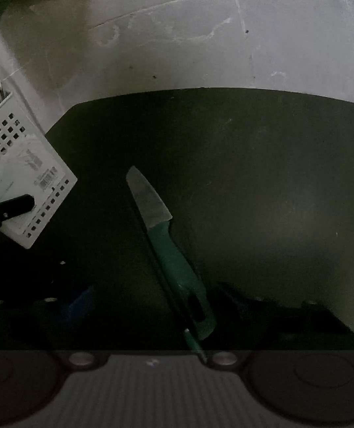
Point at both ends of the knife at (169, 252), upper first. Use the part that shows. (131, 166) and (207, 337)
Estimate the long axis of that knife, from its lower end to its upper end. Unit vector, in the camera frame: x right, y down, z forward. x=-0.37, y=-0.70, z=0.61
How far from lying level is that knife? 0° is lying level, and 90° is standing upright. 0 degrees.
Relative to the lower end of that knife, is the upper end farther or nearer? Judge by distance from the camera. Farther.
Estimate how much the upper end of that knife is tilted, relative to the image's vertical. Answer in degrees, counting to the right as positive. -24
